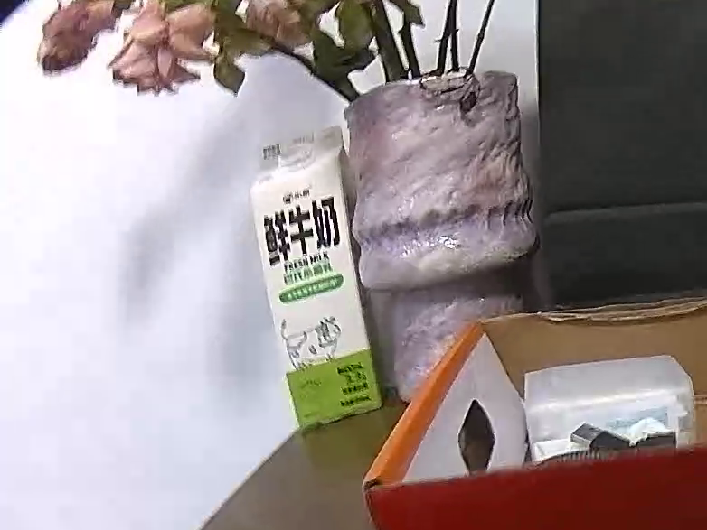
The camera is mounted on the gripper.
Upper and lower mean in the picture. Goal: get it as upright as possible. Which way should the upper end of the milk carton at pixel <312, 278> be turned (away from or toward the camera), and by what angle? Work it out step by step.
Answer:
Ends: upper <290, 139>; lower <345, 418>
Axis, lower to upper (right, down, forward): x=-0.24, y=-0.97, z=-0.01
Up: x=-0.22, y=-0.97, z=-0.05
Result: Turn it toward the camera by 2°
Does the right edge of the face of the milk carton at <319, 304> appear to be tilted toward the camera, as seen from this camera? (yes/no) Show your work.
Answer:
Normal (right, down, forward): x=-0.17, y=0.06, z=-0.98
Result: Yes
